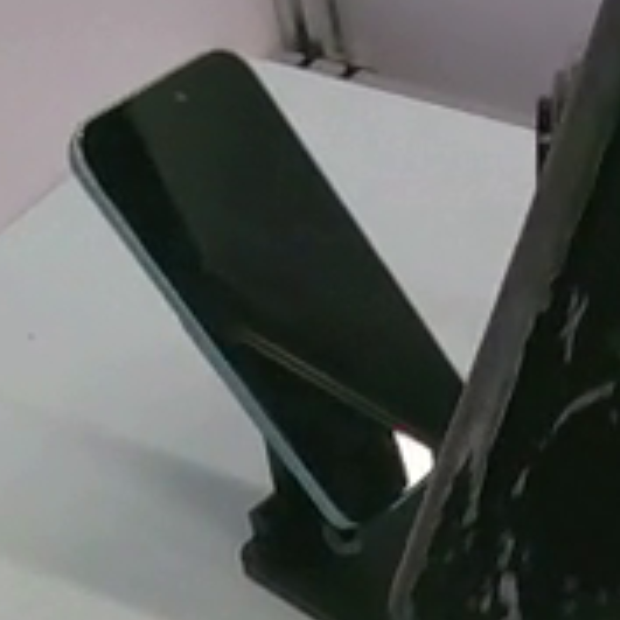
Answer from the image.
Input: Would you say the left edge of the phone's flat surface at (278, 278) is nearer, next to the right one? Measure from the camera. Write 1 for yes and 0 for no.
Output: 1
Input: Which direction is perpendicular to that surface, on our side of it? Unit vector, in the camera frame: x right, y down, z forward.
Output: [0.38, -0.30, -0.87]
